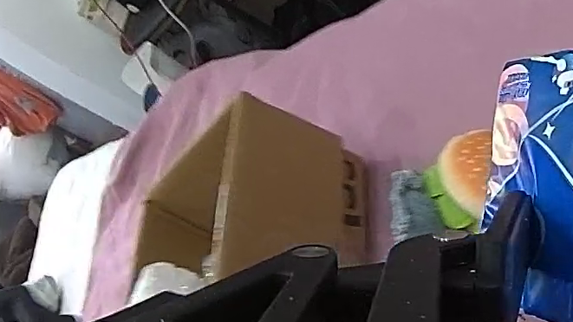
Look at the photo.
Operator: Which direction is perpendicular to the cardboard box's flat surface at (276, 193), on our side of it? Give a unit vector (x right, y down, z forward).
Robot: x=0.48, y=-0.51, z=-0.71
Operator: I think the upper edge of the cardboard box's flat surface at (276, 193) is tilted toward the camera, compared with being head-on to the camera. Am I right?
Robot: no
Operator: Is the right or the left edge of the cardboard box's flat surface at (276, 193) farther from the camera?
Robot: the right edge
